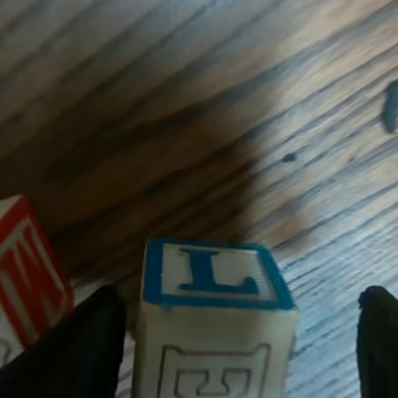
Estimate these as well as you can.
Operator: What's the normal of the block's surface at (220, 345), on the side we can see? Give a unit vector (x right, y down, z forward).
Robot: (0.07, 0.31, -0.95)
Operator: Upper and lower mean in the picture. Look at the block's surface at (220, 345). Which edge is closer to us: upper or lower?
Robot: the upper edge
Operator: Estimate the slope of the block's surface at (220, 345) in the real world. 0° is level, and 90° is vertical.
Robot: 0 degrees
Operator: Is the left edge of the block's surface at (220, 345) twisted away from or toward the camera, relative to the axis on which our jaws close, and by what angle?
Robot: toward the camera by 9 degrees
